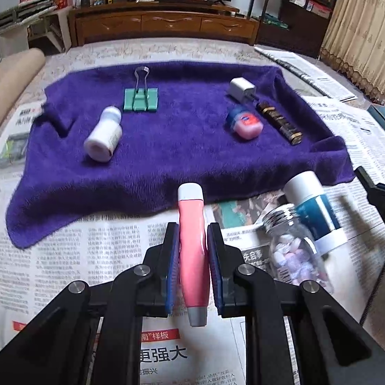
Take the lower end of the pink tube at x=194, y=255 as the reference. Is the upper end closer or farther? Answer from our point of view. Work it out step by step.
Ends: upper x=191, y=182; lower x=198, y=326
Axis, lower to upper (right, down, forward): x=-0.04, y=-0.88, z=0.48
Result: farther

